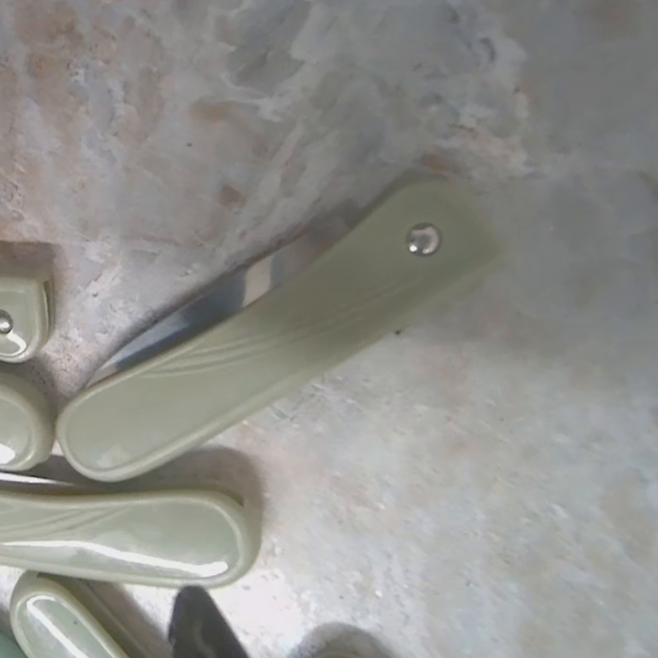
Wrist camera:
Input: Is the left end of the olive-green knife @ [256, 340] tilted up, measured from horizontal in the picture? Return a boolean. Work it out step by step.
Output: Ends: left [63, 456]; right [475, 208]
Result: False
